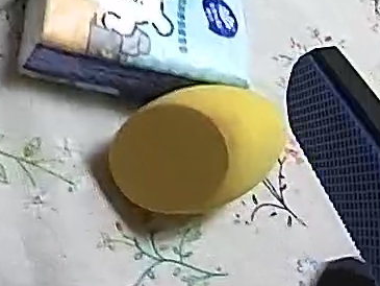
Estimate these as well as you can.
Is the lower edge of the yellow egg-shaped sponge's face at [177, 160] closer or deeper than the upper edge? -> deeper
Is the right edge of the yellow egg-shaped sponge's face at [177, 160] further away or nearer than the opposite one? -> nearer
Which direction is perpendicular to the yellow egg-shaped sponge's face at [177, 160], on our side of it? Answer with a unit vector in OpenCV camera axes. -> (-0.37, 0.23, -0.90)
